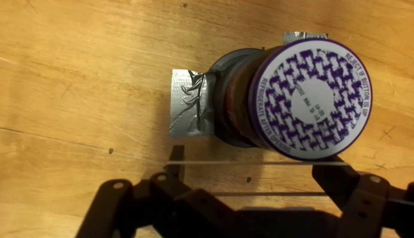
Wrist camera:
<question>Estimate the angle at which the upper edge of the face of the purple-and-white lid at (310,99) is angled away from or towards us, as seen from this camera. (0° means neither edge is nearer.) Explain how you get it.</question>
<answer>Normal (right, down, forward): (0.10, 0.10, -0.99)
Result: 2° towards.</answer>
